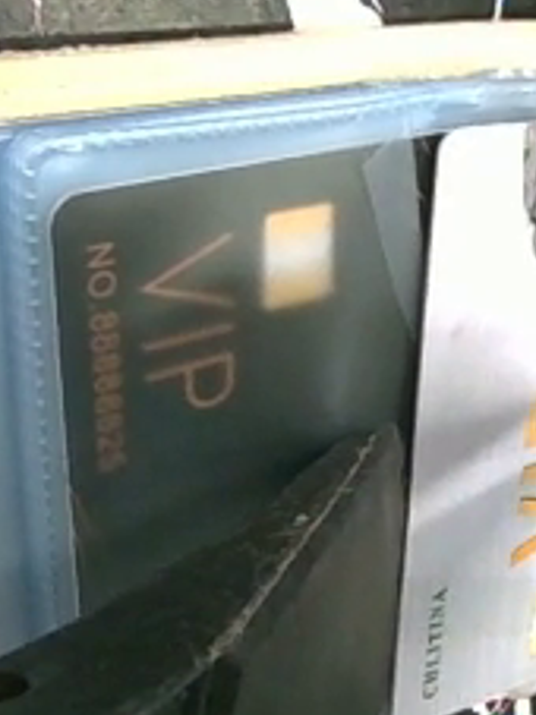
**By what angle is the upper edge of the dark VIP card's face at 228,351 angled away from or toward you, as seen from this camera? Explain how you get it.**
Normal (right, down, forward): (0.49, 0.37, -0.79)
Result: 25° toward me.

